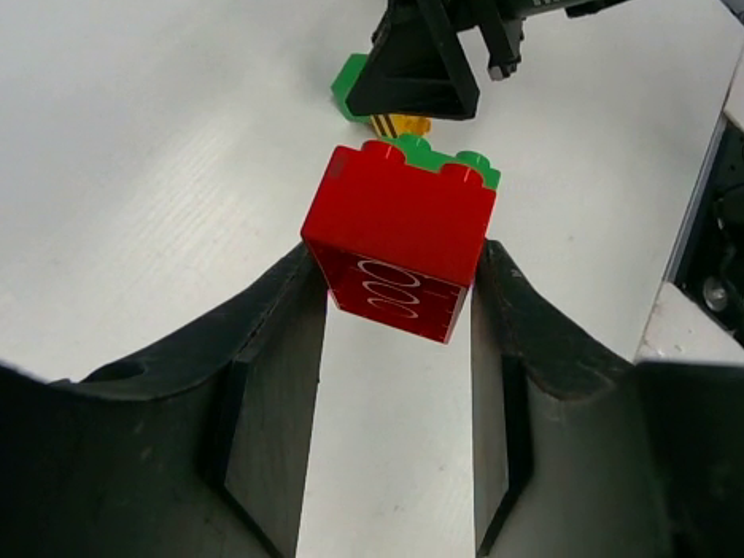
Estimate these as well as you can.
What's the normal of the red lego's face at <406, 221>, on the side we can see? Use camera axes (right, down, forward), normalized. x=-0.06, y=-0.26, z=-0.96
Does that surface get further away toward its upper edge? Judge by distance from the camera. Yes.
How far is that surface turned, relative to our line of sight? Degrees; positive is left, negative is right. 1
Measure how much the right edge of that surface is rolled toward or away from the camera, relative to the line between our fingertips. 0 degrees.
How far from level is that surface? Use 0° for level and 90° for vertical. 28 degrees.
